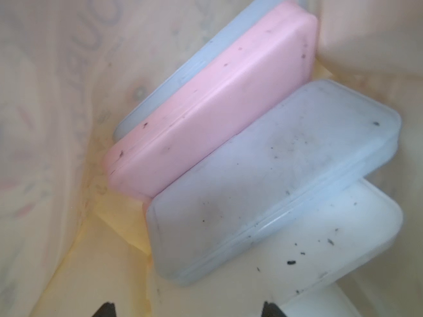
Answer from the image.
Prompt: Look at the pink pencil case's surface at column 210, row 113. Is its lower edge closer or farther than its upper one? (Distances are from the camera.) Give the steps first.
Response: Normal (right, down, forward): x=0.32, y=0.64, z=-0.70
Result: farther

